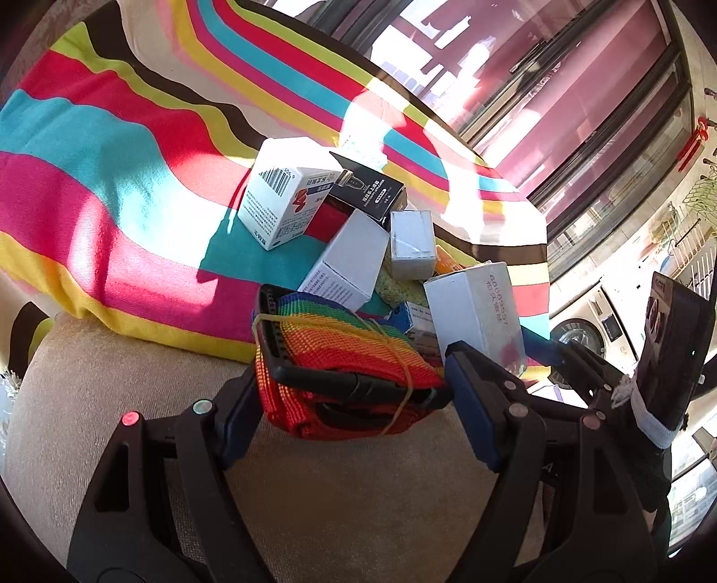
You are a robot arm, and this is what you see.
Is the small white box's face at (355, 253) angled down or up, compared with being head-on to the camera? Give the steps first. Normal (right, down, forward): (0.53, -0.55, -0.65)
Result: Up.
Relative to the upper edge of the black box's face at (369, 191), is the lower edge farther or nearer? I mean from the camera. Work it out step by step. Normal (right, down, forward): (0.04, -0.33, -0.94)
Result: Nearer.
